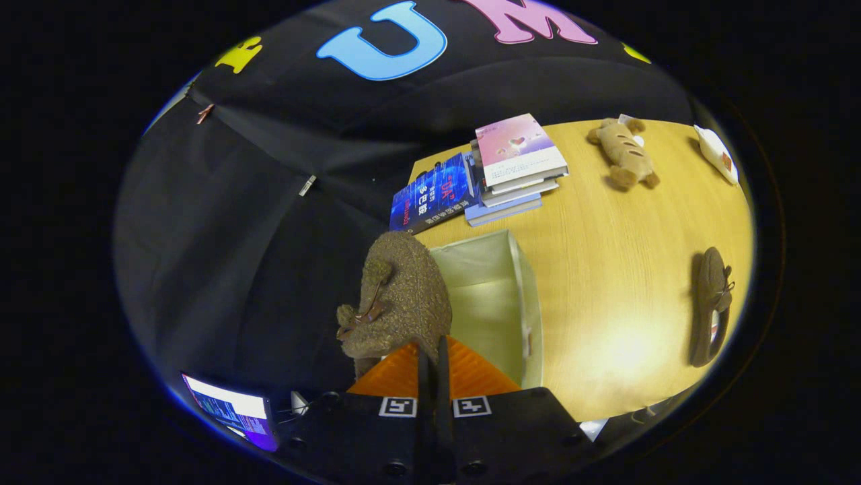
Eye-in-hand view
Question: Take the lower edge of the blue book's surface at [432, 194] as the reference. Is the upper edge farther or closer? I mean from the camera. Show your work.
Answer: Normal (right, down, forward): x=-0.69, y=-0.35, z=-0.64
Result: farther

